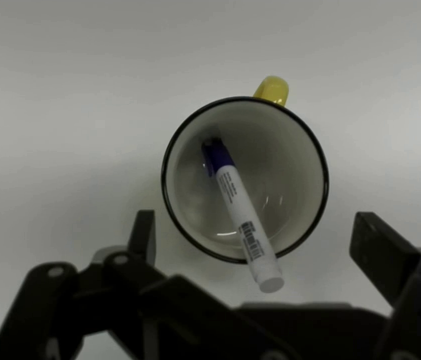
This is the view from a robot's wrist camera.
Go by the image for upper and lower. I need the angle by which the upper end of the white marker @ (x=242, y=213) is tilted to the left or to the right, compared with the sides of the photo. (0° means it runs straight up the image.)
To the left by 23 deg

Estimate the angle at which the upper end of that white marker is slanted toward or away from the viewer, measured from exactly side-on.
Away from the viewer by 46 deg

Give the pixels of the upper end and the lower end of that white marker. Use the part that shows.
(x=211, y=139) and (x=274, y=291)

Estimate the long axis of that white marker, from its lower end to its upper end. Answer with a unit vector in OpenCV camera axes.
[-0.21, -0.61, 0.76]

